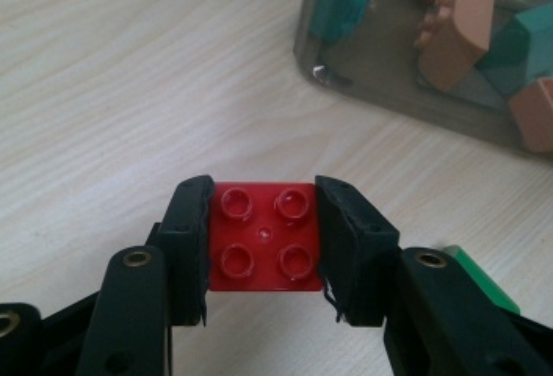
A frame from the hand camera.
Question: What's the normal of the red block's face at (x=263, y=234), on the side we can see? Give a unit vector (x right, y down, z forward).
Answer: [0.14, -0.26, -0.96]

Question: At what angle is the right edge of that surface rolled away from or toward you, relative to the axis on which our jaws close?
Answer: 1 degree away from me

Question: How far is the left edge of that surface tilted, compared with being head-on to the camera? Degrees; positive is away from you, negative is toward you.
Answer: -6

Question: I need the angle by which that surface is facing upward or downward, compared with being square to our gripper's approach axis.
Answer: 33 degrees upward

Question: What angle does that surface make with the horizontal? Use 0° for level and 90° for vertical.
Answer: 8 degrees

